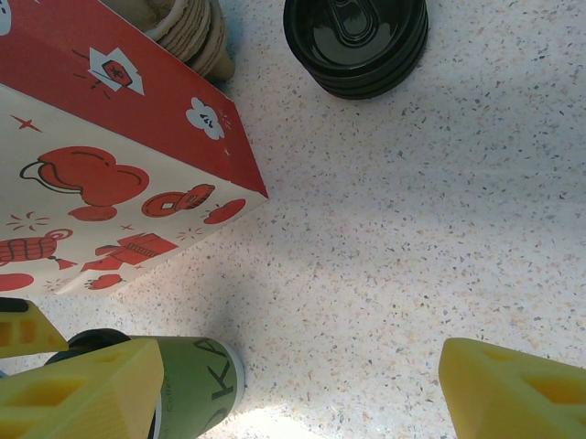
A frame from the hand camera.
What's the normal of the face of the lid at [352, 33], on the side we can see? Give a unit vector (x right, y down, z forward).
(-0.38, 0.08, -0.92)
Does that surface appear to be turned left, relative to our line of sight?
yes
